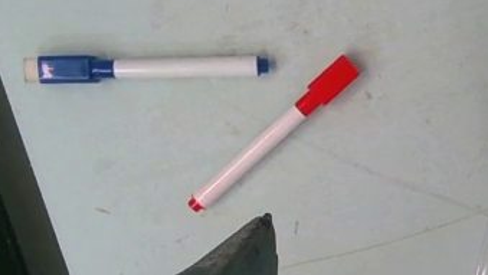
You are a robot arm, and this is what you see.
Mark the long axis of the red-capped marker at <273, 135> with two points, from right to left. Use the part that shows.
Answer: <352, 63> and <192, 209>
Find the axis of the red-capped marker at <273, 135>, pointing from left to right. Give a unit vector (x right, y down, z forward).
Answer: x=0.71, y=-0.67, z=-0.21
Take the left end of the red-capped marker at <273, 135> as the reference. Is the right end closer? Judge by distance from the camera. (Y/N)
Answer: Y
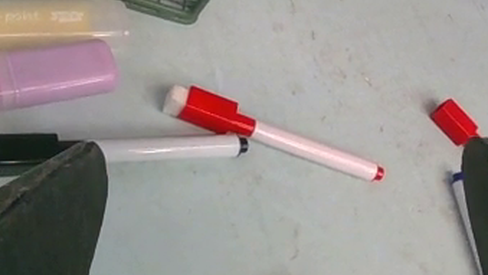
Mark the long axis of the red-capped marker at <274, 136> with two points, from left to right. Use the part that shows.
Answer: <167, 95> and <383, 177>
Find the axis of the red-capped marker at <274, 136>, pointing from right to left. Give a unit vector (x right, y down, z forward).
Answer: x=-0.88, y=-0.33, z=-0.34
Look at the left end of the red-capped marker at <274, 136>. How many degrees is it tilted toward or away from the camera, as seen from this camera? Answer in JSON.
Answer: {"direction": "toward", "degrees": 24}
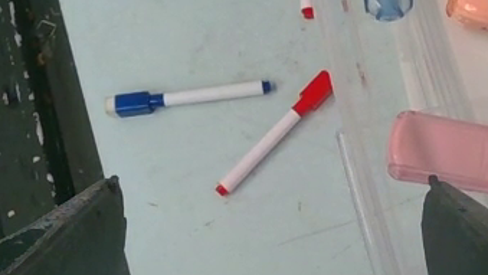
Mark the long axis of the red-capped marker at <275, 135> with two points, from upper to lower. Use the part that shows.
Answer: <332, 77> and <218, 194>
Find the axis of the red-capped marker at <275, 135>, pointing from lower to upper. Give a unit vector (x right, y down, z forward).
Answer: x=0.70, y=-0.71, z=0.07
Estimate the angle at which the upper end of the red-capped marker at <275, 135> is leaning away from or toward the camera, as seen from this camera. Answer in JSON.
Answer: {"direction": "away", "degrees": 7}
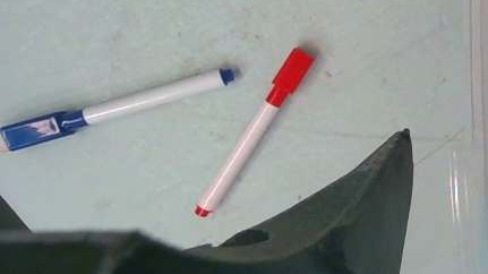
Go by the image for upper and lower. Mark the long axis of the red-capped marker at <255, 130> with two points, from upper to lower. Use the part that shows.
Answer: <306, 53> and <200, 216>
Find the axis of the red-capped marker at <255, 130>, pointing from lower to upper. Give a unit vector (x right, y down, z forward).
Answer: x=0.48, y=-0.84, z=-0.26
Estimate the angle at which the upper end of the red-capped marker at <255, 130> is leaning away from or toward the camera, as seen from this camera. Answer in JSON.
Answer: {"direction": "toward", "degrees": 14}
